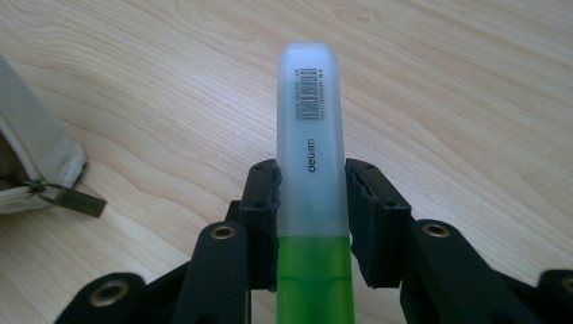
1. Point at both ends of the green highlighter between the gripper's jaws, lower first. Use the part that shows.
315,323 and 309,42
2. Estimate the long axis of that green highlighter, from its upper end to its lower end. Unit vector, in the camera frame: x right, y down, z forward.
[-0.01, 0.94, -0.35]
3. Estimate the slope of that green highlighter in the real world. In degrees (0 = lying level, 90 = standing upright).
4 deg
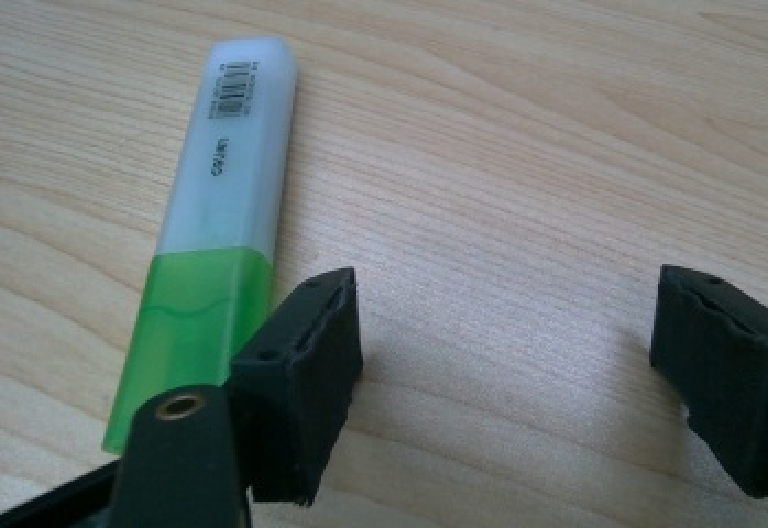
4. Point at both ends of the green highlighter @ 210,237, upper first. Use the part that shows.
264,32 and 155,453
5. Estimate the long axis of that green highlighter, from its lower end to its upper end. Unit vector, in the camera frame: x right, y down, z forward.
[0.03, -0.86, 0.51]
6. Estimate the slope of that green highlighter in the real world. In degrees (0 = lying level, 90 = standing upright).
1 deg
